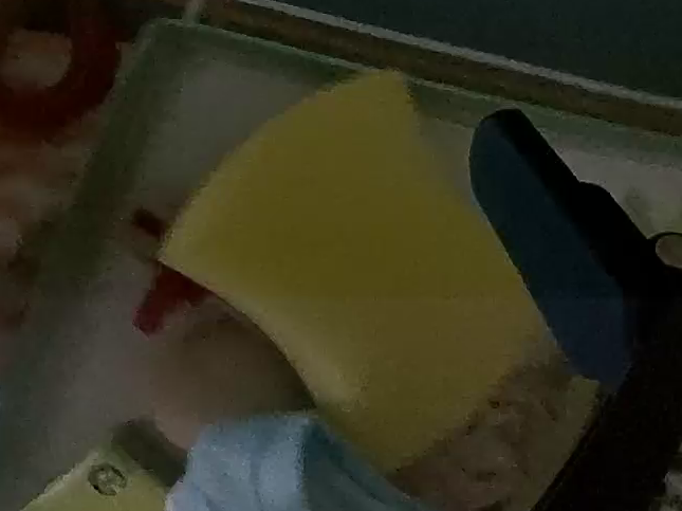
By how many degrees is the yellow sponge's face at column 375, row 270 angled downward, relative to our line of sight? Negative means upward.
2
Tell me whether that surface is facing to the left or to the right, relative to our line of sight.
Right.
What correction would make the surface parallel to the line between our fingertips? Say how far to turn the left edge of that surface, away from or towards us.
Turn it away from us by 12°.
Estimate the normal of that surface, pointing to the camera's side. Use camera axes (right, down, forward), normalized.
[0.42, 0.02, -0.91]
